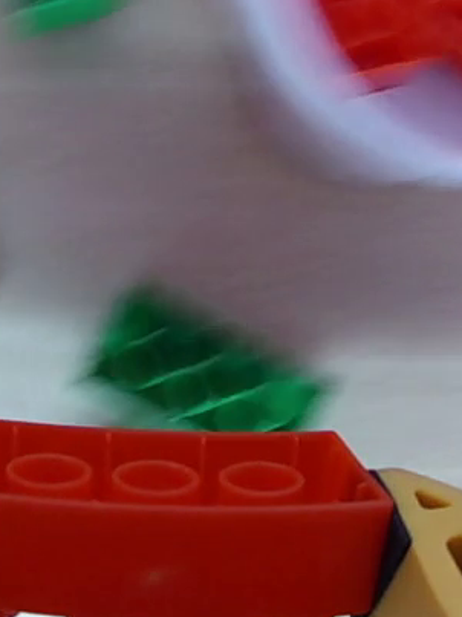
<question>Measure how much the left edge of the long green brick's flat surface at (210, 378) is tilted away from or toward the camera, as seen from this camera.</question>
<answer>5 deg toward</answer>
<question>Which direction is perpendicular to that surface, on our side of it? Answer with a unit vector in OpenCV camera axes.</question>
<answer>(0.12, 0.04, -0.99)</answer>
